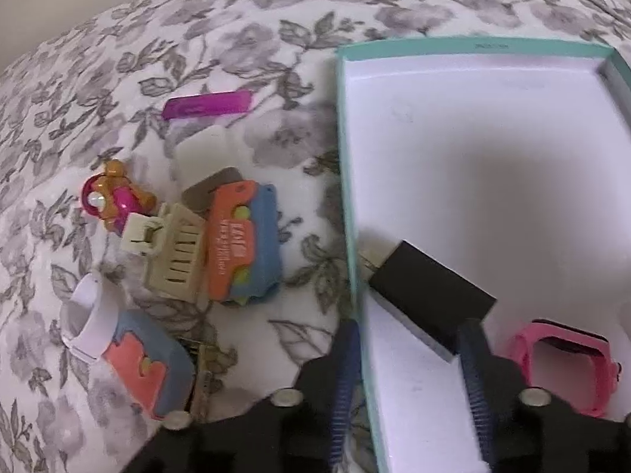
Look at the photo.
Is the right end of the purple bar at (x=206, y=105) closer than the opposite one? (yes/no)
Yes.

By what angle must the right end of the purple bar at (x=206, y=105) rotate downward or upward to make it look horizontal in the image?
Turn it 6° down.

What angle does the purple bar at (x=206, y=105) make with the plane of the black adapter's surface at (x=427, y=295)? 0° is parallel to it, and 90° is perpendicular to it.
6°.

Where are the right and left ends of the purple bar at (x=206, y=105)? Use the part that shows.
(x=252, y=101) and (x=161, y=111)

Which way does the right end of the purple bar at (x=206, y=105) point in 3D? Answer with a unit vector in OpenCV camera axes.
(0.98, 0.03, -0.22)

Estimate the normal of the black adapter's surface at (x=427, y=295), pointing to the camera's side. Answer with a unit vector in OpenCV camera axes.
(-0.28, -0.45, -0.84)

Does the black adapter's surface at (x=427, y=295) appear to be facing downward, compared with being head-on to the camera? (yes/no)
No.

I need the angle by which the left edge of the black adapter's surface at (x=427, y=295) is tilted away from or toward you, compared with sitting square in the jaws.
5° away.

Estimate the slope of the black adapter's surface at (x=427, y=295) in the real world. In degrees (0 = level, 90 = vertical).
7°.

